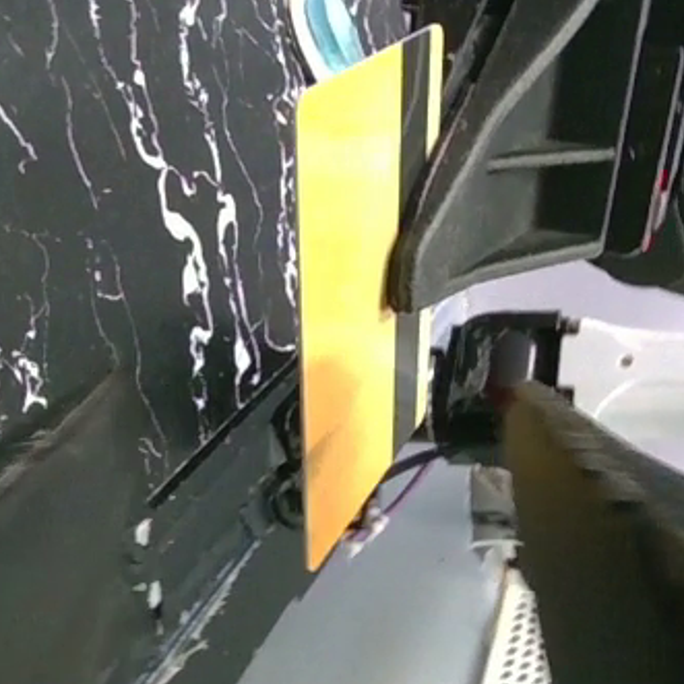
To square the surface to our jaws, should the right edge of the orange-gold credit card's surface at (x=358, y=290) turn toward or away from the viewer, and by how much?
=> turn it toward the viewer by 60 degrees
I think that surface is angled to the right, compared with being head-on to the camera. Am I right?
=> yes
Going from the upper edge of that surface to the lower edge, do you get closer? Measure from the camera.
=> no
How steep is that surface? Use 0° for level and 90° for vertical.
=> 12 degrees
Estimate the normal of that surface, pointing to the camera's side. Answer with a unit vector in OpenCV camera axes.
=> [0.87, 0.21, -0.45]
